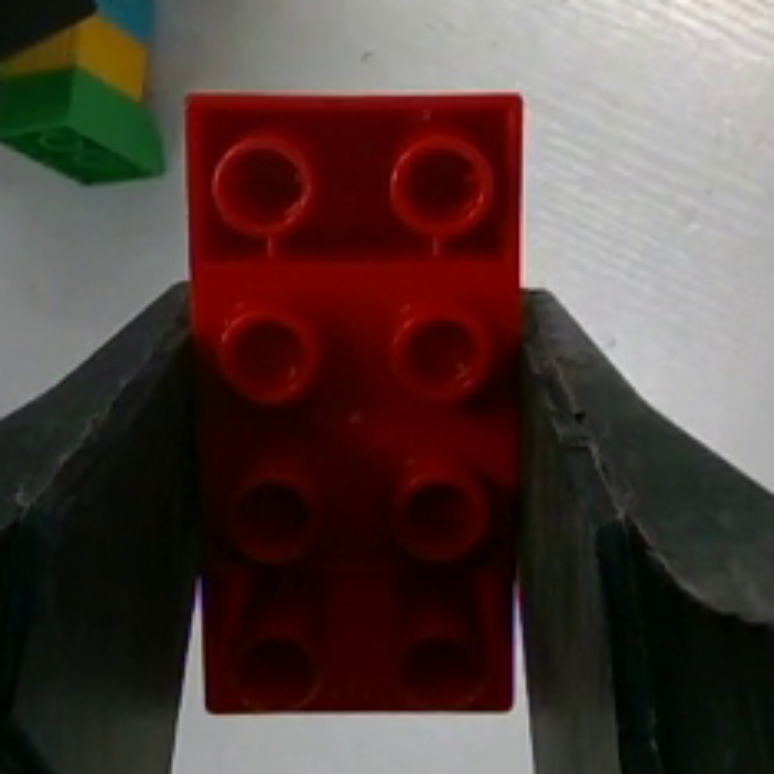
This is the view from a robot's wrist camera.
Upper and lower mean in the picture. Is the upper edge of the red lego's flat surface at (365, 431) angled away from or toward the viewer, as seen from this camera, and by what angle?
19 deg toward the viewer
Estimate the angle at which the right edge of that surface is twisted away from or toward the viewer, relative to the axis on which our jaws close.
1 deg away from the viewer
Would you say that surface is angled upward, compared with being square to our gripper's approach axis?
yes
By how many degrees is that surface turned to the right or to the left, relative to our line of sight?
1 deg to the left
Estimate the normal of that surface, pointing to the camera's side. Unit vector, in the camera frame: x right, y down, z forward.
(-0.01, 0.29, -0.96)
